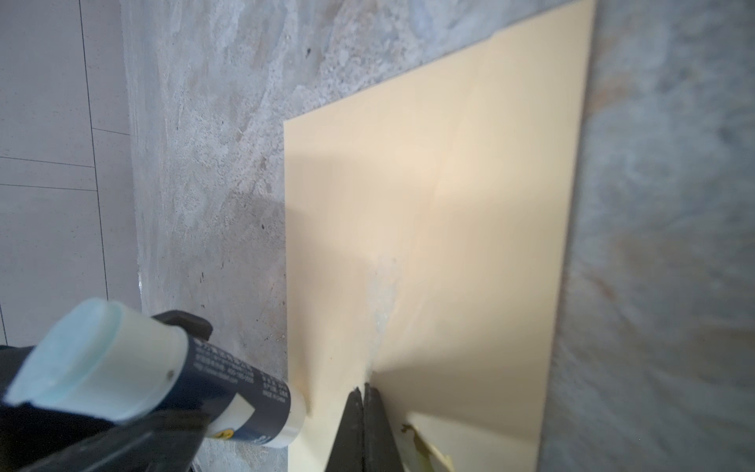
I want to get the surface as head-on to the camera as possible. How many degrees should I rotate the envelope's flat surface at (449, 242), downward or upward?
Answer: Turn it 3° up.
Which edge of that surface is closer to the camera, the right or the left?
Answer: Right.
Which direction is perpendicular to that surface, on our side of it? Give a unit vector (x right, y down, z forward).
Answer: x=-0.64, y=0.03, z=-0.77
